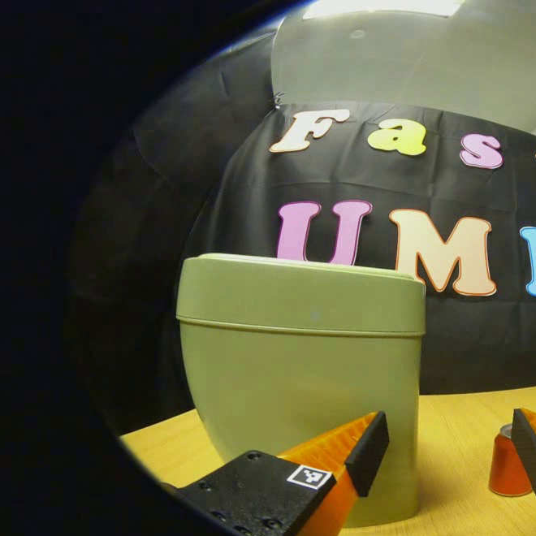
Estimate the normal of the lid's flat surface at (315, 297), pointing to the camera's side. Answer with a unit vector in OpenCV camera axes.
[-0.20, -0.12, -0.97]
